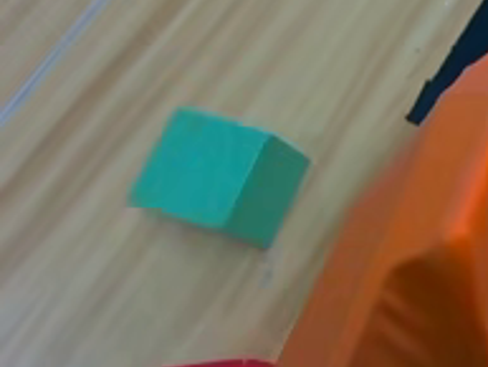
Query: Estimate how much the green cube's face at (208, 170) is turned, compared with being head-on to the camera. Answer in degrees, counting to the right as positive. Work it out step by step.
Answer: Normal (right, down, forward): x=-0.42, y=-0.25, z=-0.87
Result: -27
